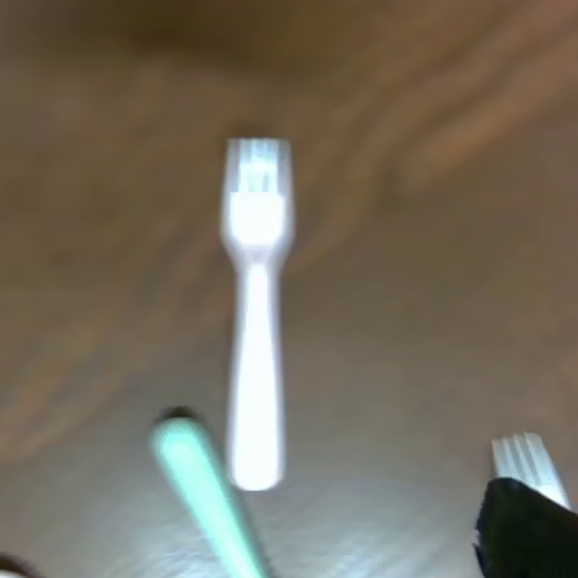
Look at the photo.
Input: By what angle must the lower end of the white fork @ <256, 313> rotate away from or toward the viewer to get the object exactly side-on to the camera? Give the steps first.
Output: Ends: lower <257, 489>; upper <254, 138>
Axis, upper to lower (right, down, forward): (0.01, 1.00, 0.05)
Result: turn it 6 degrees toward the viewer
